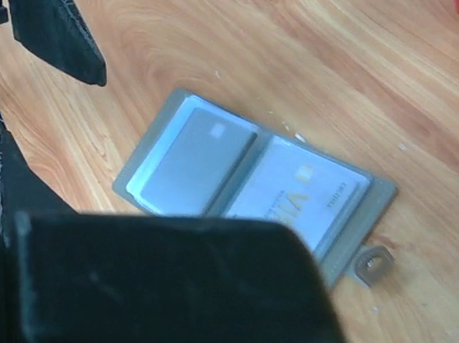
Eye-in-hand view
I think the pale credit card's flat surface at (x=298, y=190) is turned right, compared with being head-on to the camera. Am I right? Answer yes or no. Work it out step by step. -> Normal (right, down, forward): x=-0.26, y=-0.25, z=-0.93
Result: No
